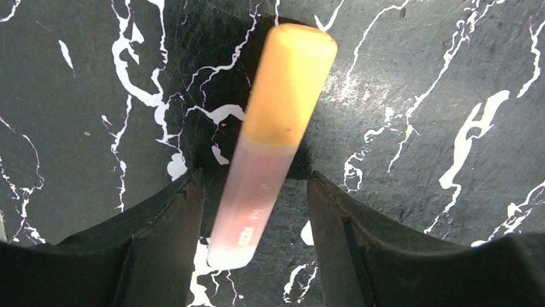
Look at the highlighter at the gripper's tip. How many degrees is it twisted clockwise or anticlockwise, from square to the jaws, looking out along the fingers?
Clockwise by 16°
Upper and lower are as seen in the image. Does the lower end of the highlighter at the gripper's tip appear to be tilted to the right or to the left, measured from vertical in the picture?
Left
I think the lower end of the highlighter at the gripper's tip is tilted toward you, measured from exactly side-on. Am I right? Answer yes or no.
No
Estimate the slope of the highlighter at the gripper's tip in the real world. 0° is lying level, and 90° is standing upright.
1°
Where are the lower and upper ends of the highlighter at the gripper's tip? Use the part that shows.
(x=223, y=272) and (x=306, y=25)
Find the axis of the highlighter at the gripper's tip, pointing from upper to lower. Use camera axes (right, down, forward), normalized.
[-0.28, 0.80, 0.53]
